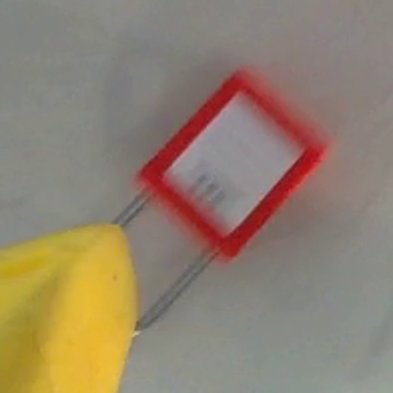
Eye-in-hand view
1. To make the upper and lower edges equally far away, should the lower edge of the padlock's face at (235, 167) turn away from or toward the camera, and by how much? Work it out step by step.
Normal (right, down, forward): (-0.14, 0.13, -0.98)
Result: Turn it 5 deg toward the camera
